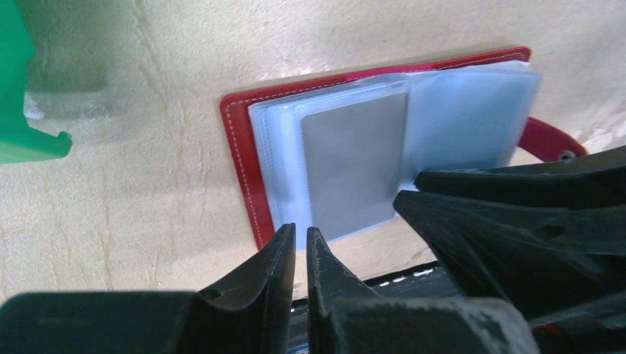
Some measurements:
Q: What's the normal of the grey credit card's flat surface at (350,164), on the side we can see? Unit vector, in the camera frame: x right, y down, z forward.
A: x=0.31, y=0.57, z=-0.76
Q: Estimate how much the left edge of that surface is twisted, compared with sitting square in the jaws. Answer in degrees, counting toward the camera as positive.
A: 19
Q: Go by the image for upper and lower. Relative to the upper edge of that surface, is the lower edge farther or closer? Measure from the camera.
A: Farther
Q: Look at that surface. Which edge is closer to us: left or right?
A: The left edge
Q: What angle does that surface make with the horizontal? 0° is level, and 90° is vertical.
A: 2 deg
